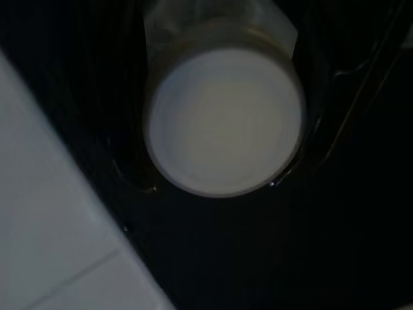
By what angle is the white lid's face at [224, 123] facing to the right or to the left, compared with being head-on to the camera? Right by 6°.
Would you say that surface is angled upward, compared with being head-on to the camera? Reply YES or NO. NO
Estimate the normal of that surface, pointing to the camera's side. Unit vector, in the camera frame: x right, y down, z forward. [0.06, 0.29, -0.96]
